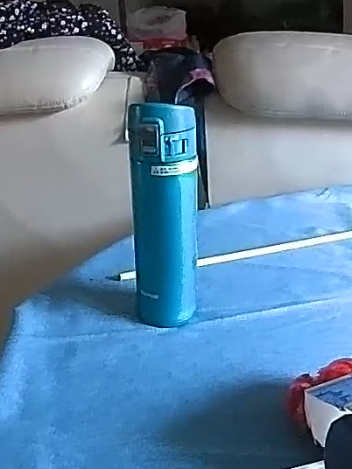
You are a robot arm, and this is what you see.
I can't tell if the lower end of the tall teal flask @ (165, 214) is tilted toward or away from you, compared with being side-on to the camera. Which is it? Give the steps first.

Ends: lower (164, 326); upper (163, 102)
Axis, upper to lower (right, down, forward): x=-0.01, y=0.89, z=0.45
Result: Away.

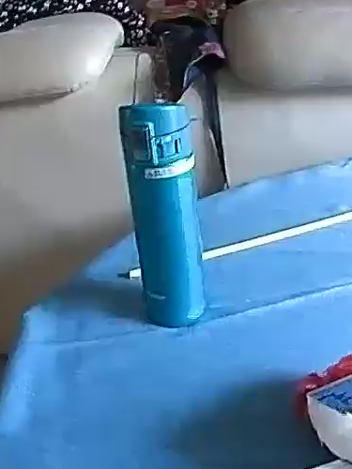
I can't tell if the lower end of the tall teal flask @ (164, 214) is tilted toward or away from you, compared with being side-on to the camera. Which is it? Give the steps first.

Ends: lower (179, 326); upper (148, 102)
Axis, upper to lower (right, down, forward): x=0.11, y=0.86, z=0.50
Result: Away.

